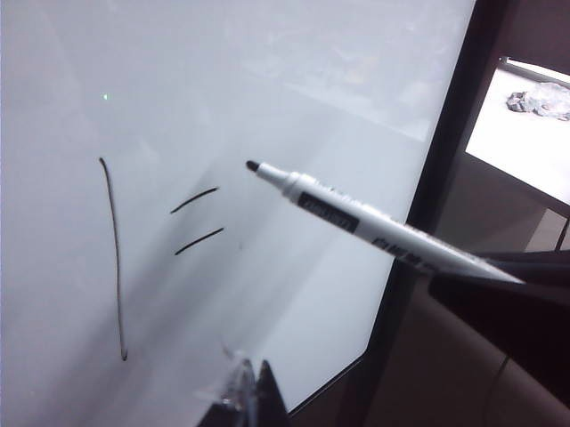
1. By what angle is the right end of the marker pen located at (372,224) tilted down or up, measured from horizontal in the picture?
down by 26 degrees
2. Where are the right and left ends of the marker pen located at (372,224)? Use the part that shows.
(517,293) and (246,163)
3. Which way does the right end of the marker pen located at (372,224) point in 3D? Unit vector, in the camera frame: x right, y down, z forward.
[0.90, 0.44, -0.08]
